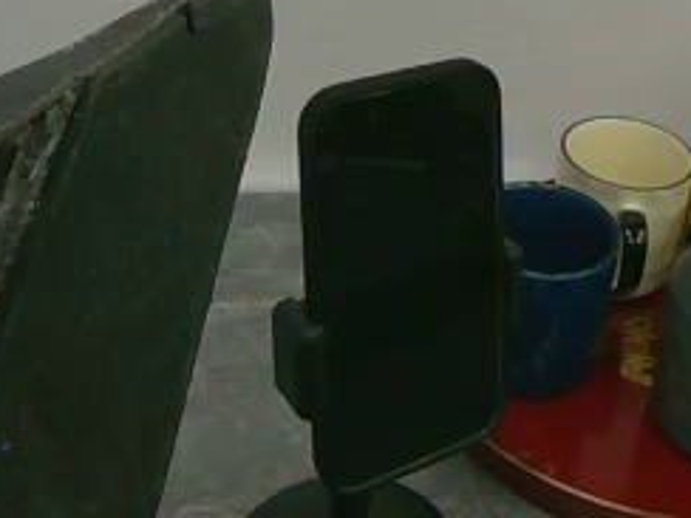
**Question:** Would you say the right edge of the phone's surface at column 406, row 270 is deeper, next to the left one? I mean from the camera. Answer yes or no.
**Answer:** yes

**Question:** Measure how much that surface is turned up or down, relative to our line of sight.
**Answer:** 28 degrees down

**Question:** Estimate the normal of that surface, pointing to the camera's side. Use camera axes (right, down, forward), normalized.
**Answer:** (0.39, 0.42, -0.82)

